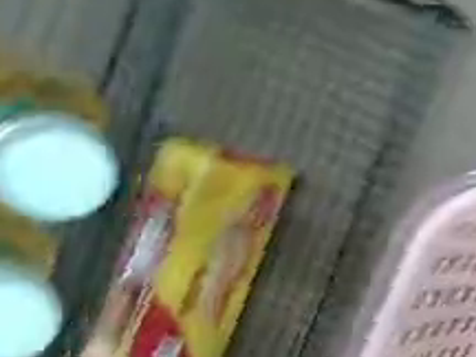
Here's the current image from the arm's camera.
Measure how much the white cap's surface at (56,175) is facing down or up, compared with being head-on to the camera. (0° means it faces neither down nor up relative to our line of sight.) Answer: Down by 14 deg.
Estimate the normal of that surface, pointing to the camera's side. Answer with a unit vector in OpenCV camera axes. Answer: x=0.25, y=0.23, z=-0.94
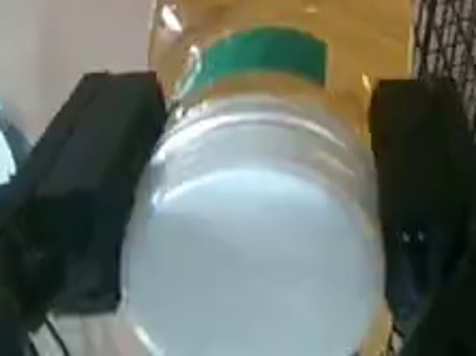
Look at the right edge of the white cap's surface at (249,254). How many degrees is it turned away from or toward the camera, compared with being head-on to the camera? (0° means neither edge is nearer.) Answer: Toward by 8 deg.
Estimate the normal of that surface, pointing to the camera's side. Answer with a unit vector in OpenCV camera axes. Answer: x=-0.12, y=0.55, z=-0.82
